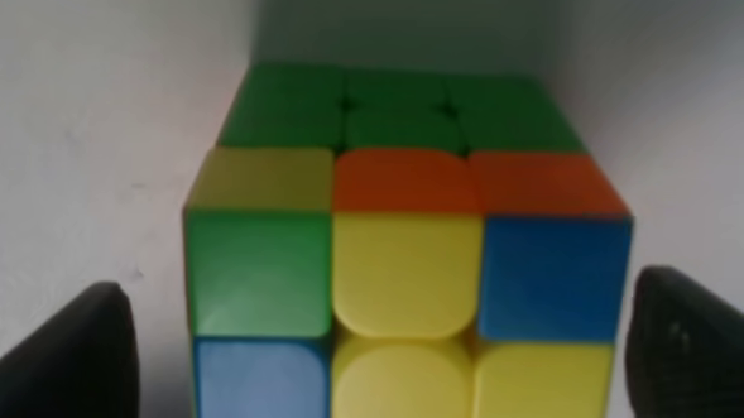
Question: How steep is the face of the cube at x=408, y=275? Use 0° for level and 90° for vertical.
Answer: 4 degrees.

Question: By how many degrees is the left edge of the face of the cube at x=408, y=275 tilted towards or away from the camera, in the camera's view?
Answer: Towards the camera by 3 degrees.

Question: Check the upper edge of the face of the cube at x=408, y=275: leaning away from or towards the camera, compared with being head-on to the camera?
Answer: Towards the camera.

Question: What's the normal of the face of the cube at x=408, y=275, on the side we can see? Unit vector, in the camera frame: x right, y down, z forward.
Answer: [0.00, 0.40, -0.91]

